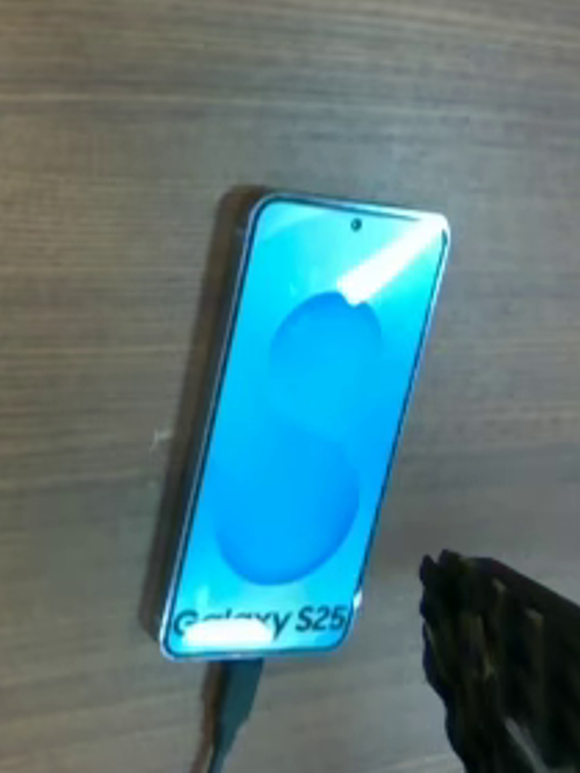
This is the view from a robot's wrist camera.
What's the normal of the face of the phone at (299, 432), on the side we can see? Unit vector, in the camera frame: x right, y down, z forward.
[0.53, 0.32, -0.79]
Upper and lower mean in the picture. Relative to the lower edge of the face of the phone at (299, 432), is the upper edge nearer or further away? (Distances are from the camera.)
nearer
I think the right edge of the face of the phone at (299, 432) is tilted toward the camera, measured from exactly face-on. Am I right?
no
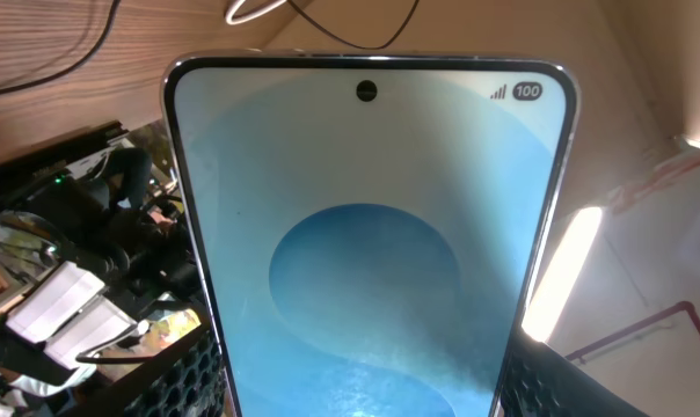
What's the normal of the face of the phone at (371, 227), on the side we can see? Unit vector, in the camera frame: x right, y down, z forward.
[-0.06, 0.43, -0.90]
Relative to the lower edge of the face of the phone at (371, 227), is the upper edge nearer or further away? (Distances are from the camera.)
nearer
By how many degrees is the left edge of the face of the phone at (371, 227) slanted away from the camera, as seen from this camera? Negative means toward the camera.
1
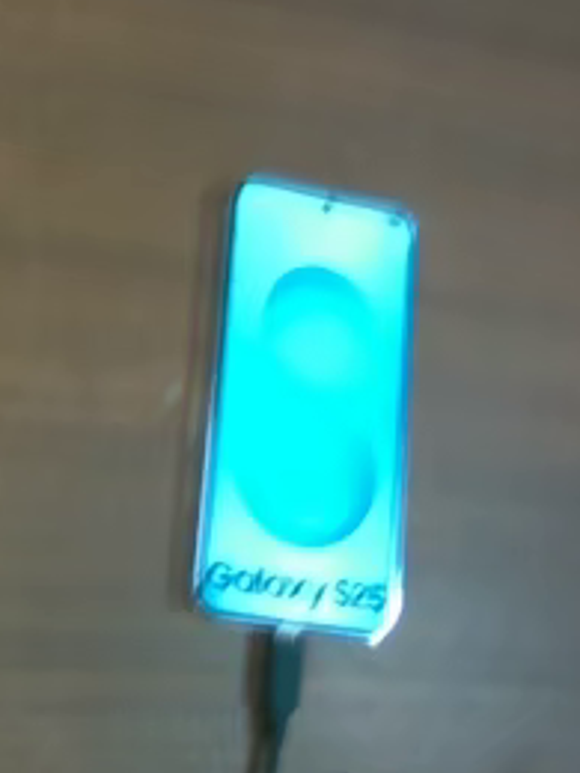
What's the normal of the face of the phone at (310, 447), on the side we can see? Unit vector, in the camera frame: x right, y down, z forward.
[0.51, -0.20, -0.84]
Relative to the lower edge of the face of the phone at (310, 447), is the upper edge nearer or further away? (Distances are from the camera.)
further away
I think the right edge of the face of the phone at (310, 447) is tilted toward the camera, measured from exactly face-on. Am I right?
no
